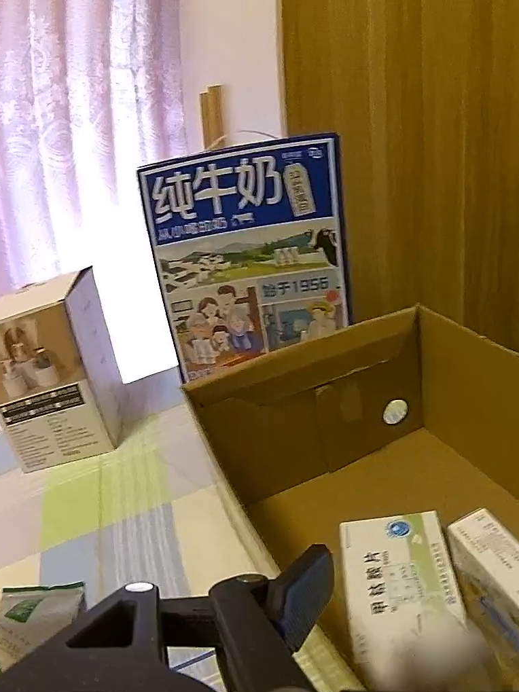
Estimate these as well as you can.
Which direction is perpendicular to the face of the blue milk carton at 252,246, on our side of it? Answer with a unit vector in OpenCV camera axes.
[-0.09, 0.42, -0.90]

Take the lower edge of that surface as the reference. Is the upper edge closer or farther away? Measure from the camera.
closer

